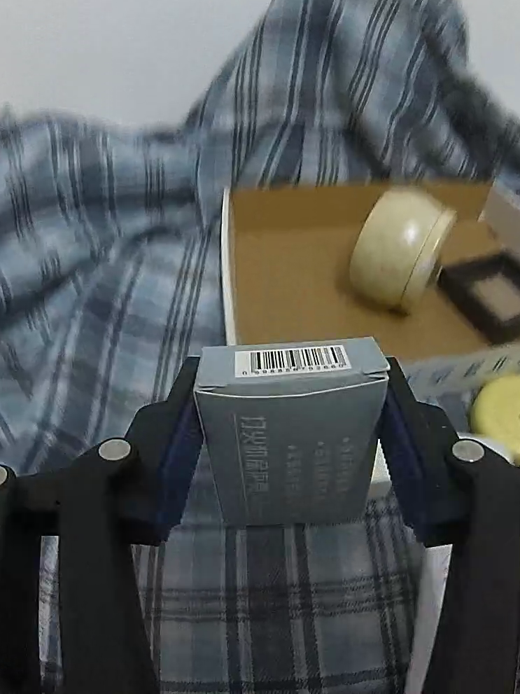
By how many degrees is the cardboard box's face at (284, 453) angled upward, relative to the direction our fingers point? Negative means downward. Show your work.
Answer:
Normal (right, down, forward): x=0.00, y=0.60, z=-0.80
Fingers: x=0.06, y=-0.46, z=0.89
Result: -10
